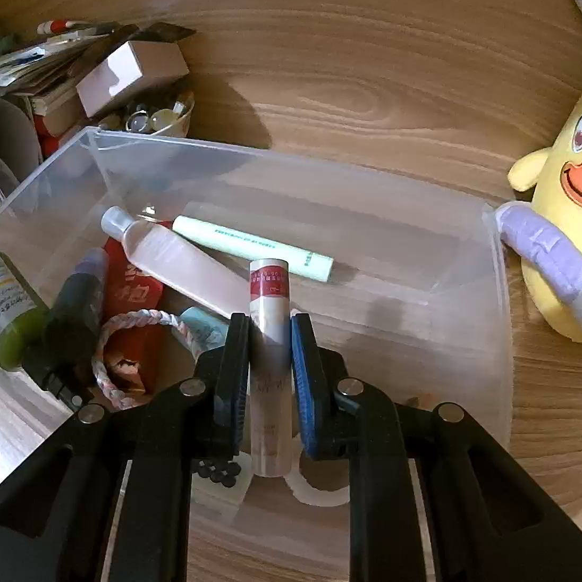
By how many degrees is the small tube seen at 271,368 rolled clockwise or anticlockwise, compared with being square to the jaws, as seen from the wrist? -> Anticlockwise by 1 deg
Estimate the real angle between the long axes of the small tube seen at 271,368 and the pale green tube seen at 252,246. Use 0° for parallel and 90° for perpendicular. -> 70 deg
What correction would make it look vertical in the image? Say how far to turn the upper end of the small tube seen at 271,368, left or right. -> Turn it right by 1 deg
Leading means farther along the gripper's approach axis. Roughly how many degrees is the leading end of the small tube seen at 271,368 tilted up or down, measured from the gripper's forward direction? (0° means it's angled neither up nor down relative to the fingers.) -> Up by 50 deg
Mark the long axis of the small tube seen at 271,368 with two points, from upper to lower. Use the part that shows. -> 269,259 and 273,476
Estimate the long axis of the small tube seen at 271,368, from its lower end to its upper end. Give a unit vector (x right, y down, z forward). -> (-0.04, -0.96, 0.29)
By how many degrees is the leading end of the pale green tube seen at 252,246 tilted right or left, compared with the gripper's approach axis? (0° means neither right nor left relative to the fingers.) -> Left by 72 deg
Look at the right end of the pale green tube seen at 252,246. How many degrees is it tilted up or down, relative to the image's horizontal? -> Down by 15 deg
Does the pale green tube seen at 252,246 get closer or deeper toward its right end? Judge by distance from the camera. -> Closer
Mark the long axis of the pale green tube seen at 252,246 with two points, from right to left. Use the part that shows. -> 331,268 and 172,224
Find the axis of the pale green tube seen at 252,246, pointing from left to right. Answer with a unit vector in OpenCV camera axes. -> (0.95, 0.28, -0.13)
